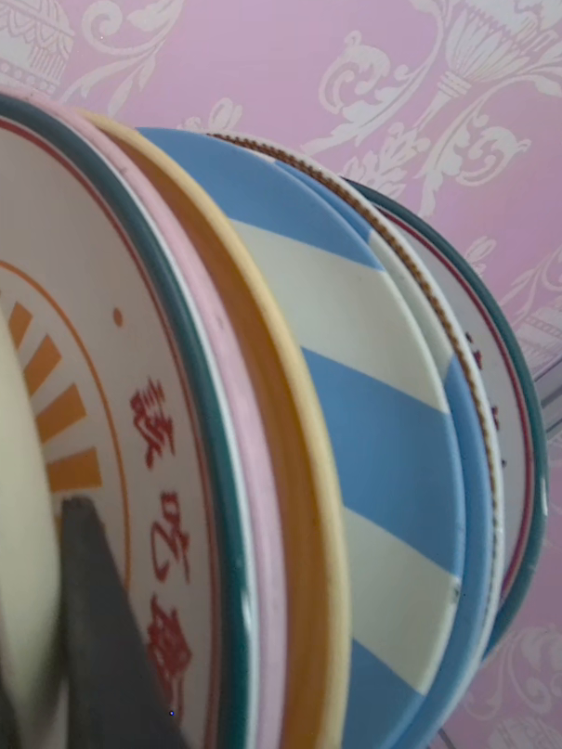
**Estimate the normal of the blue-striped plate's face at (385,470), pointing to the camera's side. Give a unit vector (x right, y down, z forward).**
(-0.37, 0.06, -0.93)

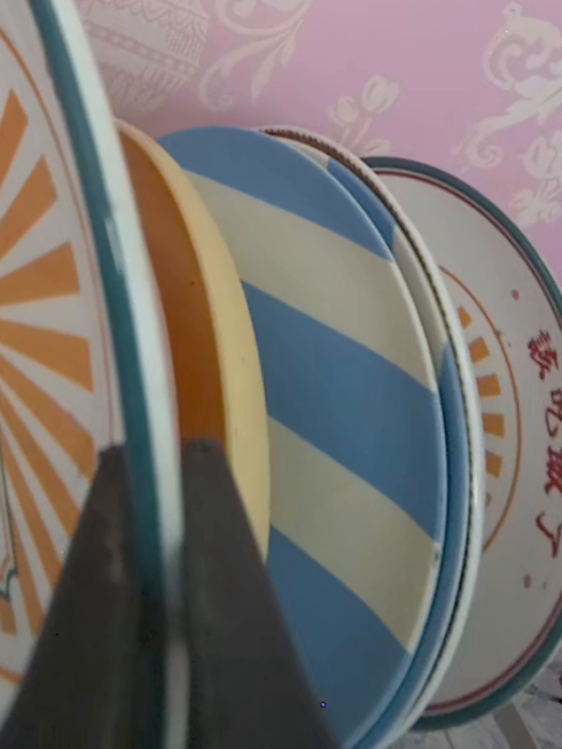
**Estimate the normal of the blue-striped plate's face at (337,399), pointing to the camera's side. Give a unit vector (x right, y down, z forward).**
(-0.68, 0.04, -0.73)

